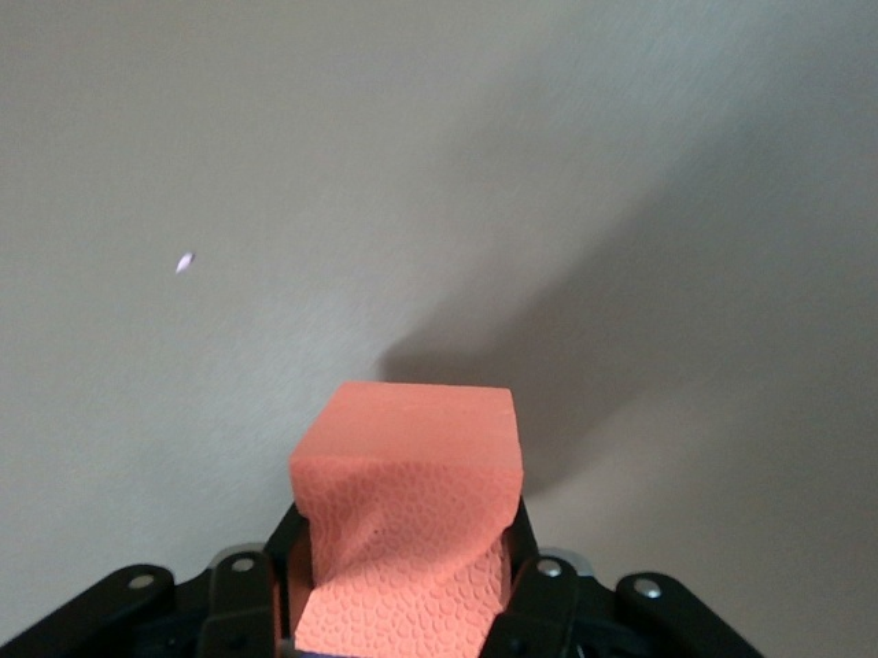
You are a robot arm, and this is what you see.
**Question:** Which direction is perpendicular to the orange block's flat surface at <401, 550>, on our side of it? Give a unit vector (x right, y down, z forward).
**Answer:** x=-0.06, y=0.22, z=-0.97

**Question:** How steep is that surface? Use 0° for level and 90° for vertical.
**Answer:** 5 degrees

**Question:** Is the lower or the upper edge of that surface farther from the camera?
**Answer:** the lower edge

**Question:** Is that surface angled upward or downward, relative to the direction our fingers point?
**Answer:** downward

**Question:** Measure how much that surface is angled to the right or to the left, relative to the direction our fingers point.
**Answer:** to the left by 3 degrees

